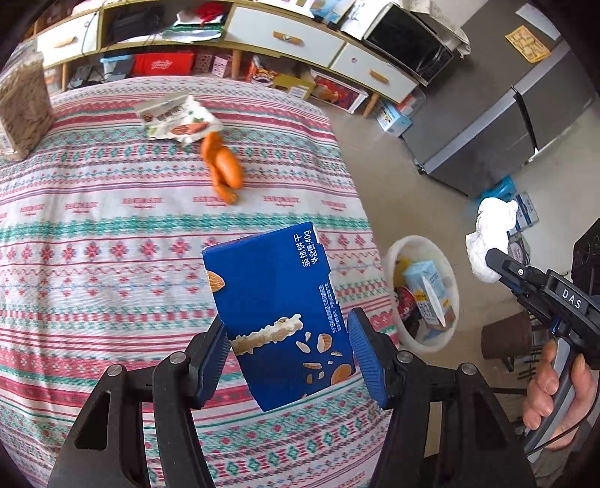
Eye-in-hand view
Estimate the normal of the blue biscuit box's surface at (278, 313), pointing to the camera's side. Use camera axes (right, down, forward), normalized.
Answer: [0.28, -0.10, -0.96]
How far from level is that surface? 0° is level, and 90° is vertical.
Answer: 20 deg
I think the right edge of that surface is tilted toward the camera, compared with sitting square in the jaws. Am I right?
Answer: no
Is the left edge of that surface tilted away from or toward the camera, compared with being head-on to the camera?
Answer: toward
